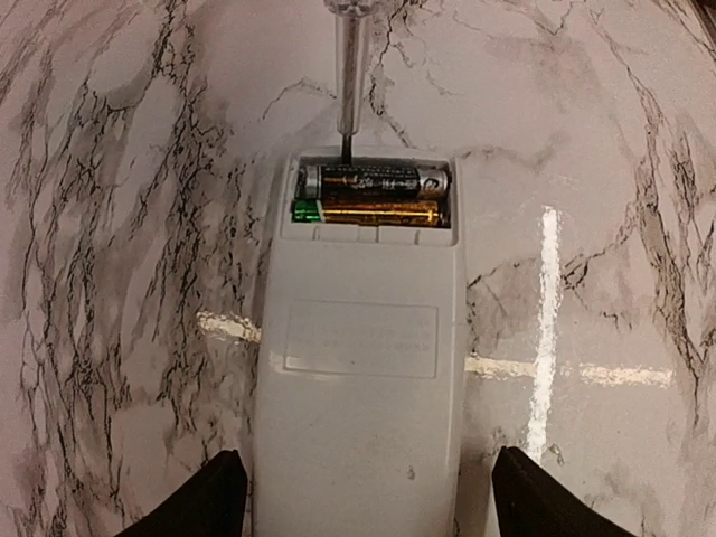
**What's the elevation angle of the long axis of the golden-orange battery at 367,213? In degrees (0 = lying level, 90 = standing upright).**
3°

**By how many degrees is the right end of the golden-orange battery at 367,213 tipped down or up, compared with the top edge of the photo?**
2° down

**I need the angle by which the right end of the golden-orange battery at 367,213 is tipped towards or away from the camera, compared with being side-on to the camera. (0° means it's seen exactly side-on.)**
0°

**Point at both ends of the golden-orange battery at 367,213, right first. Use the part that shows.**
440,216 and 293,211

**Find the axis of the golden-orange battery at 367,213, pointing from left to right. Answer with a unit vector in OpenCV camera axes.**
x=1.00, y=0.04, z=-0.02

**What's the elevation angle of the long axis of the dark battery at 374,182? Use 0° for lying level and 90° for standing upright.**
5°

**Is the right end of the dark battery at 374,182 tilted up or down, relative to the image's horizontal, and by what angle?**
1° up

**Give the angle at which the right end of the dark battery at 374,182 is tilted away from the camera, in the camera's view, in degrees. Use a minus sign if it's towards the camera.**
4

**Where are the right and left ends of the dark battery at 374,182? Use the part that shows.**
448,182 and 301,184

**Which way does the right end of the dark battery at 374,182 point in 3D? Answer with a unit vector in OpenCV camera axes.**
x=1.00, y=-0.02, z=0.02

